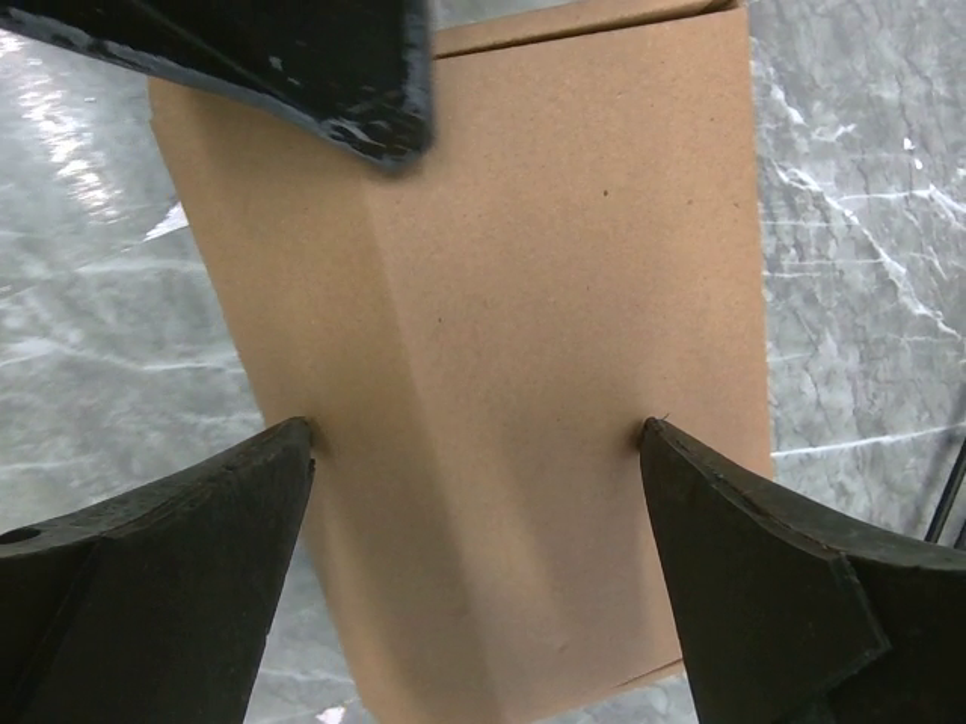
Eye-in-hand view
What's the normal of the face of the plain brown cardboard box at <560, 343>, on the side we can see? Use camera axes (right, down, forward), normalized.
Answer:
x=0.23, y=0.28, z=-0.93
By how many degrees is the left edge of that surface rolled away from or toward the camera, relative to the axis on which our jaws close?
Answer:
15° toward the camera
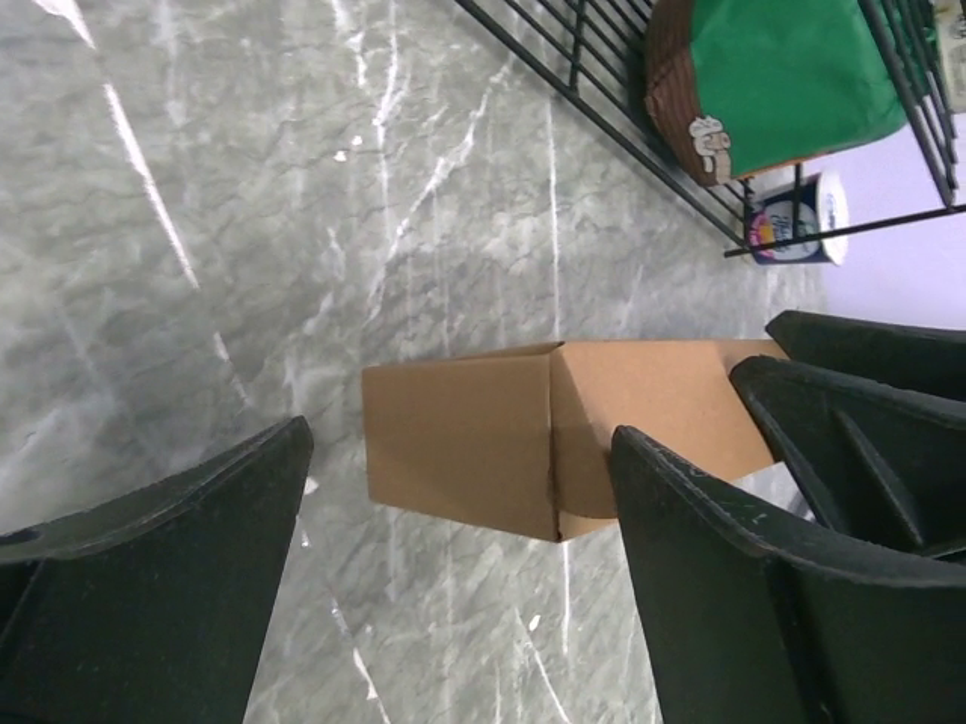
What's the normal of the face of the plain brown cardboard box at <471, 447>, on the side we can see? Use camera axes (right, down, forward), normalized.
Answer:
x=-0.71, y=0.04, z=-0.70
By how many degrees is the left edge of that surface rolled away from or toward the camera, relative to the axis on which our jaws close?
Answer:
45° away from the camera
